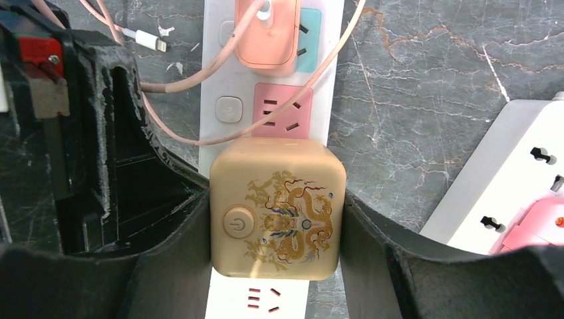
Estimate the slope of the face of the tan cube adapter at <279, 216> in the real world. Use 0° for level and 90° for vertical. 4°
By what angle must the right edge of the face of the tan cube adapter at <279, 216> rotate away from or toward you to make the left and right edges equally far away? Turn it 1° toward me
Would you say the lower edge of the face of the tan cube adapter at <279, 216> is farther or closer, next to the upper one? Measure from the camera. Farther
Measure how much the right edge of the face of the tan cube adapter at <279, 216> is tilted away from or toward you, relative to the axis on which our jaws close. 1° away
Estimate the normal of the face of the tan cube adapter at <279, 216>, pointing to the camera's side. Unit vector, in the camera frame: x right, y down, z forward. x=0.02, y=0.15, z=-0.99
